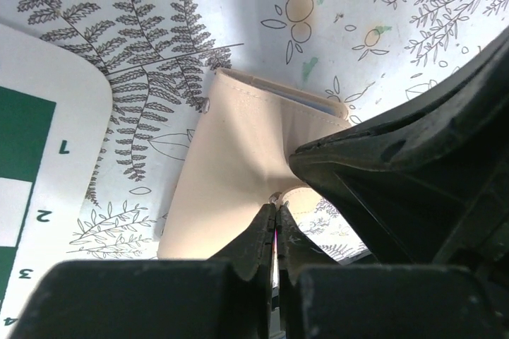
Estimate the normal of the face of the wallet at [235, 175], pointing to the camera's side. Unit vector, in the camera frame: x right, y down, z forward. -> x=0.08, y=0.47, z=-0.88
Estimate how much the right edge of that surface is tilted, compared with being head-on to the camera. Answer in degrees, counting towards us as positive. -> -2
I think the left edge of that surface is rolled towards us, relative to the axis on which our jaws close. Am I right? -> yes
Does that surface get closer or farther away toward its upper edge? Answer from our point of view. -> closer
